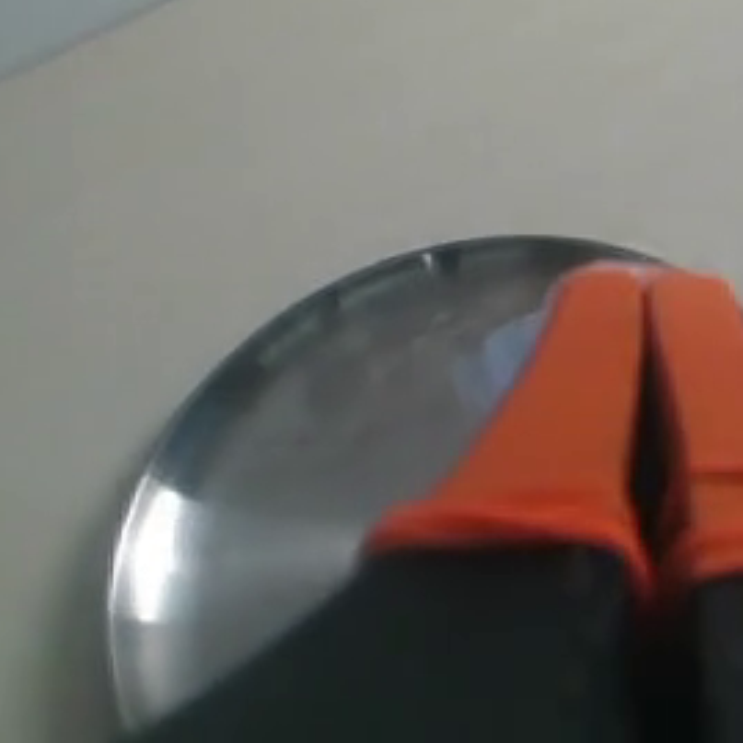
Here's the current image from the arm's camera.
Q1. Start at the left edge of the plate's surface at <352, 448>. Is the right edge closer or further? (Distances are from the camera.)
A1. Closer.

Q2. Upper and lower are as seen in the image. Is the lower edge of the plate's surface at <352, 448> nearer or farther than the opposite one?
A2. Nearer.

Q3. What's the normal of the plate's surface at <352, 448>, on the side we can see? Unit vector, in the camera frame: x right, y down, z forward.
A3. [-0.16, -0.59, -0.79]

